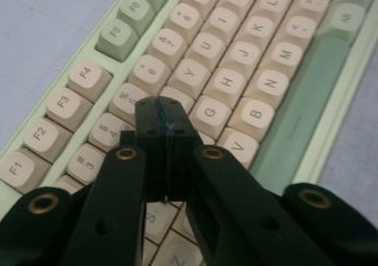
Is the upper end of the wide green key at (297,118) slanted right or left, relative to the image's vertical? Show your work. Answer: Ends: upper (336,37); lower (264,187)
Result: Right
